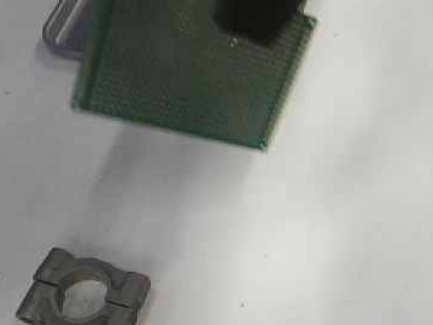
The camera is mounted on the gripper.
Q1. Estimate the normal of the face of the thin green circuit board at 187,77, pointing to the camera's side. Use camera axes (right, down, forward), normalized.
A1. [0.33, 0.35, -0.87]

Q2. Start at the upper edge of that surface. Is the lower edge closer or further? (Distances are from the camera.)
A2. Further

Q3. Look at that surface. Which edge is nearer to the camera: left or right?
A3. The left edge

